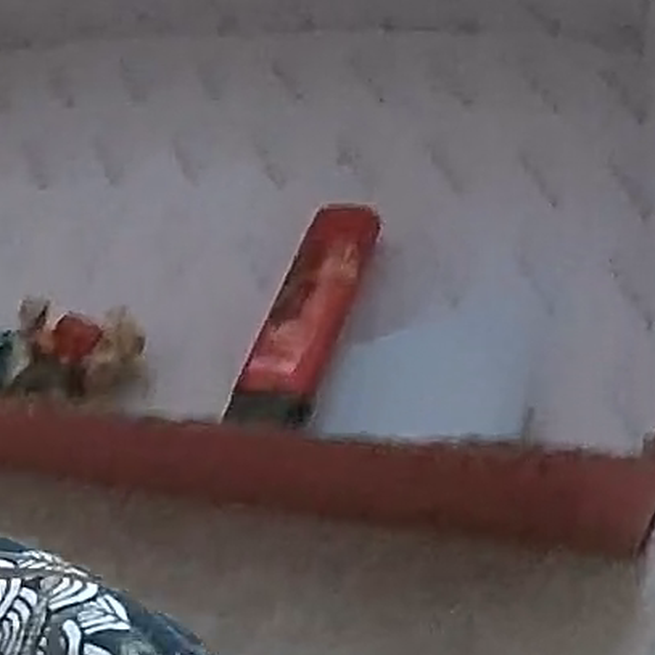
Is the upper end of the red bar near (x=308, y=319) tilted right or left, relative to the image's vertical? right
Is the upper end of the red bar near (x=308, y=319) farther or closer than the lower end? farther
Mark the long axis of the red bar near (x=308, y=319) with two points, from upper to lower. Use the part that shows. (x=357, y=202) and (x=258, y=436)
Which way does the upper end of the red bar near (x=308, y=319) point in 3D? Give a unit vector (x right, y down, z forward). x=0.30, y=-0.72, z=0.63
